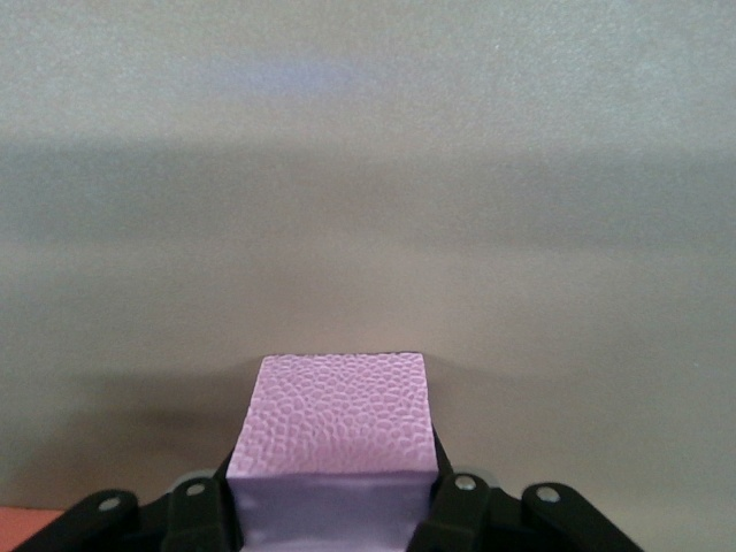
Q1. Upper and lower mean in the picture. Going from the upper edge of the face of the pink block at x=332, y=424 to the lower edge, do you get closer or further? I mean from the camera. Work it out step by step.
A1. Normal (right, down, forward): [0.00, -0.91, -0.41]
Result: Closer.

